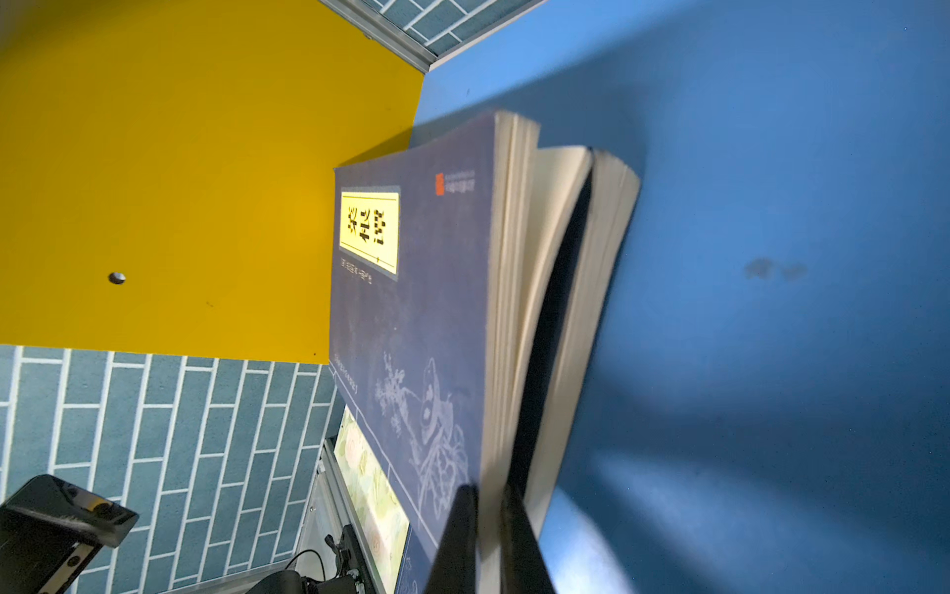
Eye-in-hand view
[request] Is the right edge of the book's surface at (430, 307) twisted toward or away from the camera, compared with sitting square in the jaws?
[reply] Toward.
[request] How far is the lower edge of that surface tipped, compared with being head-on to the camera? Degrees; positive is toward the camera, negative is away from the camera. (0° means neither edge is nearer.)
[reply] -4
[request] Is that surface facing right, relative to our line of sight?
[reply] No.
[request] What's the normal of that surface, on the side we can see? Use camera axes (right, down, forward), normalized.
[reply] [-0.84, 0.01, -0.55]
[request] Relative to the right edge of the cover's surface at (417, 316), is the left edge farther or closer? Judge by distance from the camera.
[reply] Farther.
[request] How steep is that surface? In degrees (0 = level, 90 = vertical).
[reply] 10 deg.
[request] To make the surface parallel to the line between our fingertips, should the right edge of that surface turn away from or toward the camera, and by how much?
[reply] Turn it away from the camera by 56 deg.
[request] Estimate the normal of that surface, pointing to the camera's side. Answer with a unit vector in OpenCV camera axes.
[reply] [-0.84, 0.01, -0.55]
